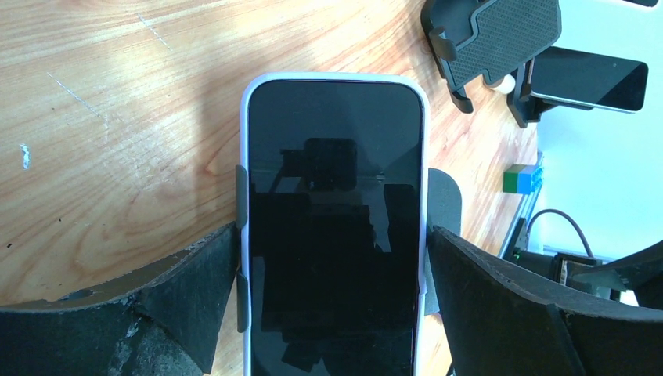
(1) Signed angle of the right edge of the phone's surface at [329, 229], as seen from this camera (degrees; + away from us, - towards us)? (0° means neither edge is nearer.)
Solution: 5
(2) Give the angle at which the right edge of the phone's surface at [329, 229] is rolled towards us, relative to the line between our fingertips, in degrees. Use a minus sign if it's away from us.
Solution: -6
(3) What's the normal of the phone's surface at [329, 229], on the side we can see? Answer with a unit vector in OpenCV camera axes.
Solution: (0.09, 0.06, -0.99)
